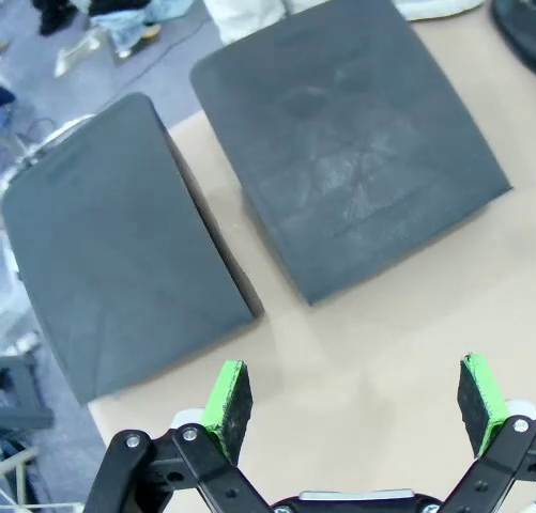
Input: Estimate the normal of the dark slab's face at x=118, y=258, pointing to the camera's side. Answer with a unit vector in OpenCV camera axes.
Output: [-0.11, -0.01, -0.99]
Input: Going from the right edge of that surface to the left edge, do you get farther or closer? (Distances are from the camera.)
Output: farther
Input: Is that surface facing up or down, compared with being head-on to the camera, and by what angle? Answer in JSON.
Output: {"direction": "up", "degrees": 1}
